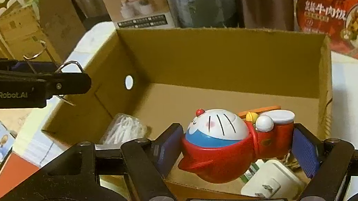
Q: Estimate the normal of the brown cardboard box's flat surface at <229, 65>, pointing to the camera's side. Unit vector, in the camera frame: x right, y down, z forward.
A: [-0.37, 0.77, -0.52]
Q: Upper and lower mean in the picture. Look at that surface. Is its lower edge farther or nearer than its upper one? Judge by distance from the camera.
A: farther
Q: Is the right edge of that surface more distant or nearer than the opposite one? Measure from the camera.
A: nearer
